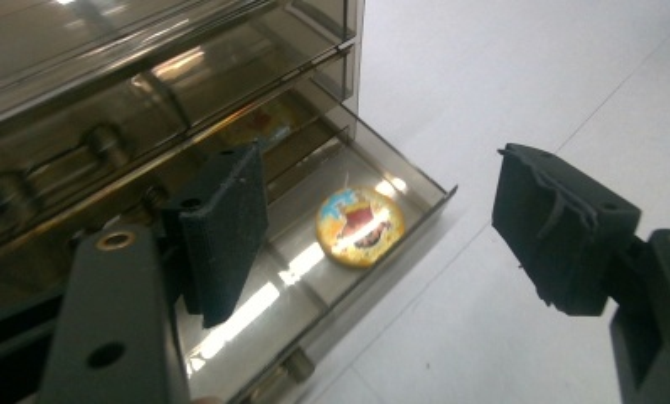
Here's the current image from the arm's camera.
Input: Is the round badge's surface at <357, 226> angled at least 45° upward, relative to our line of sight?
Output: No.
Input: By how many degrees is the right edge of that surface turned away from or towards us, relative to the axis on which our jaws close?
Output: Away from us by 1°.
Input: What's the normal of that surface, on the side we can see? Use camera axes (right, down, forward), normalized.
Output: [-0.03, -0.46, -0.89]
